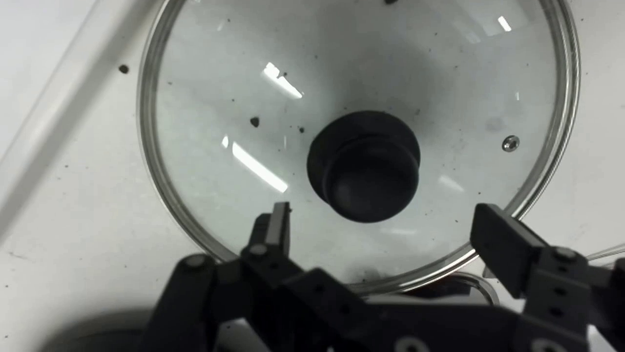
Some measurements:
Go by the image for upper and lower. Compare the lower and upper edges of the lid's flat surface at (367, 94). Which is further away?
the lower edge
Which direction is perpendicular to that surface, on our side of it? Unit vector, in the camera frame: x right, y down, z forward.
[0.03, 0.47, -0.88]
